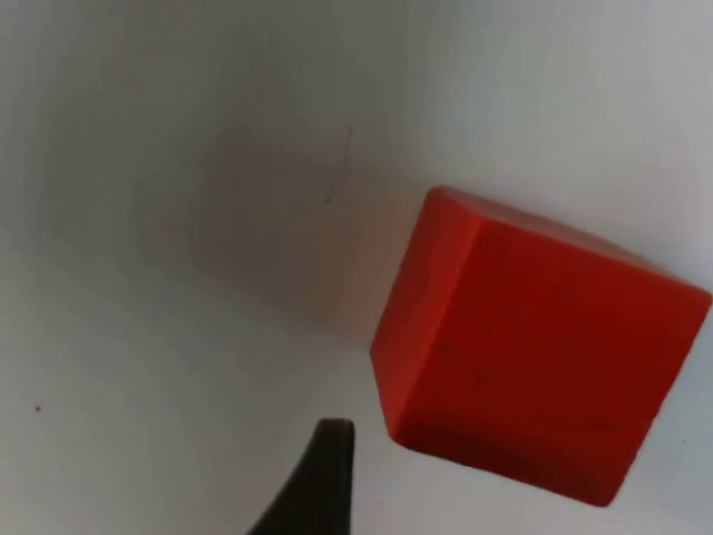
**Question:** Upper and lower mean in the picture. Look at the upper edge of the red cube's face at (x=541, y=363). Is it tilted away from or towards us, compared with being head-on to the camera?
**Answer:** towards us

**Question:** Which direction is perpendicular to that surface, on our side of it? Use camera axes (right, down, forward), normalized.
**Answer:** [-0.01, 0.21, -0.98]

